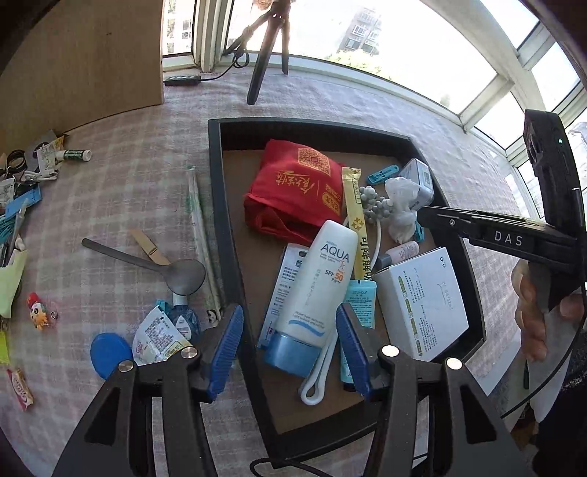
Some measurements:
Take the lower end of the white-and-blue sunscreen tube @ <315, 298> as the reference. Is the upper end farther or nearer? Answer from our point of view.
farther
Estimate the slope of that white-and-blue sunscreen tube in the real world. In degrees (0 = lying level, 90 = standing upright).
4 degrees
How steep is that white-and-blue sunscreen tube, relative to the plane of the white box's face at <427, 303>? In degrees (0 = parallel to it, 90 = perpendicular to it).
4 degrees
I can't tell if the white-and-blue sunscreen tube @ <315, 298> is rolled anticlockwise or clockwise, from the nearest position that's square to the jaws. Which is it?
clockwise
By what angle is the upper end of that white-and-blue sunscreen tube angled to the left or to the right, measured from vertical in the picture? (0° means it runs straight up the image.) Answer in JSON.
{"direction": "right", "degrees": 22}
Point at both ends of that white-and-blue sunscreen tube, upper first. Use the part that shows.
<342, 224> and <284, 371>
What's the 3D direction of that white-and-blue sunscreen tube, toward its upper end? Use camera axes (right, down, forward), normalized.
(0.38, -0.84, 0.39)
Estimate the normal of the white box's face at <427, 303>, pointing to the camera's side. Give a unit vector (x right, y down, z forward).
(0.26, -0.38, -0.89)
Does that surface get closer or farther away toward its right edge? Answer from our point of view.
farther away
